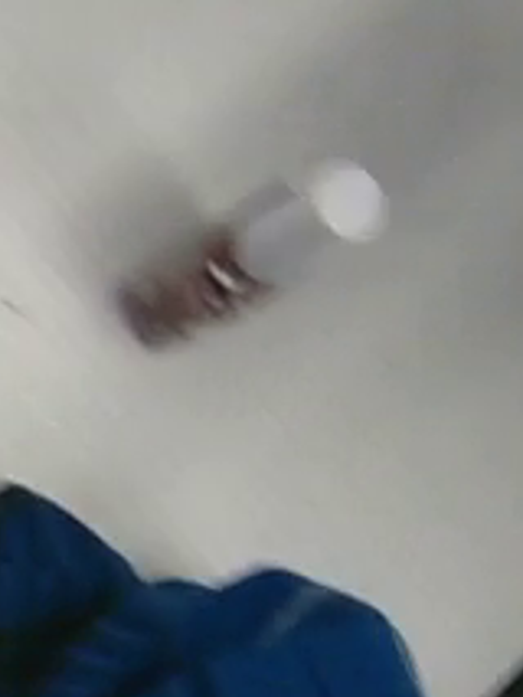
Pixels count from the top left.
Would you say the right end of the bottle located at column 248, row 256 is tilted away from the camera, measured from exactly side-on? nope
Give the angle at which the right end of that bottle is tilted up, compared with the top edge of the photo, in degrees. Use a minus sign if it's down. 32
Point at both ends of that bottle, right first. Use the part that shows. column 374, row 176 and column 132, row 330
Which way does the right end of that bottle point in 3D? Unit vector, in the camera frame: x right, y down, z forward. (0.61, -0.31, -0.72)
